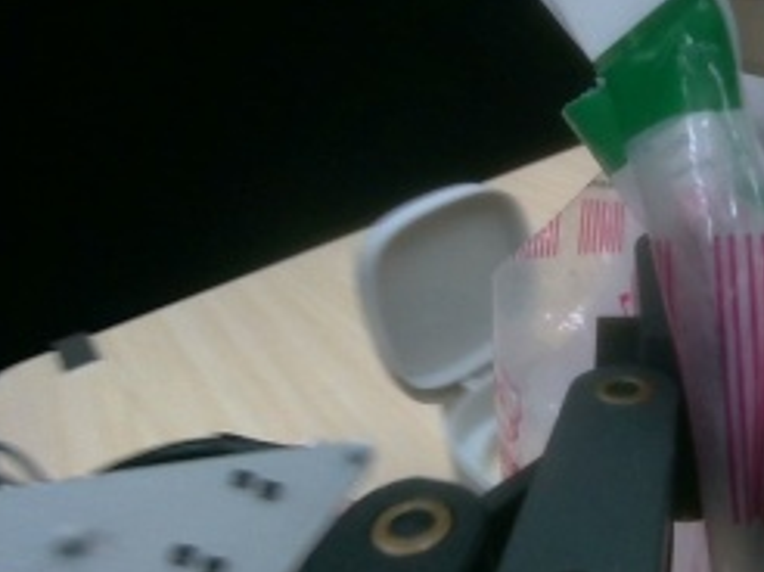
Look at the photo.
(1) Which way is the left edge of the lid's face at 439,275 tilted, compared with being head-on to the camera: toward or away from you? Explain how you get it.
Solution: Normal (right, down, forward): x=0.53, y=0.37, z=-0.76
Result: Toward me
